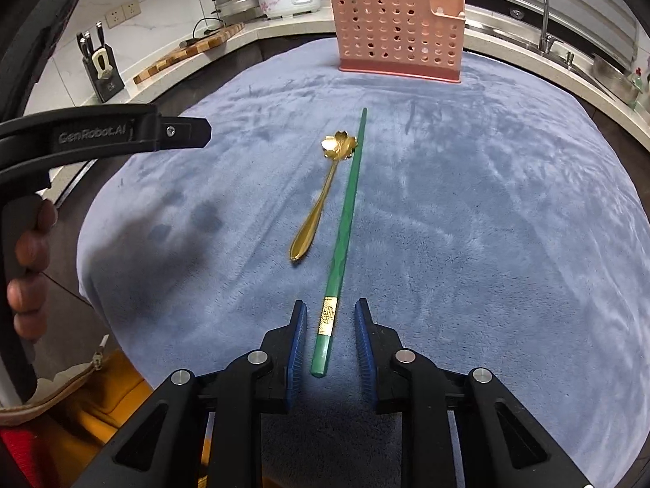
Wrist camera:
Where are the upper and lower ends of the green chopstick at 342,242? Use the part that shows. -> 365,107 and 316,377
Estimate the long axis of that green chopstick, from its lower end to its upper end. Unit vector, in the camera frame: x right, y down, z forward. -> x=0.19, y=-0.82, z=0.53
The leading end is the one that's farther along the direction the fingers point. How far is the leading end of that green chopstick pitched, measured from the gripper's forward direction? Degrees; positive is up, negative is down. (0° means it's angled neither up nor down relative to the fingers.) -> 42
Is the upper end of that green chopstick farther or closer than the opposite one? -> farther
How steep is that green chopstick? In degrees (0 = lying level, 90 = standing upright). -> 1°
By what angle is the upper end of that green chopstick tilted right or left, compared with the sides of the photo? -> 10° right
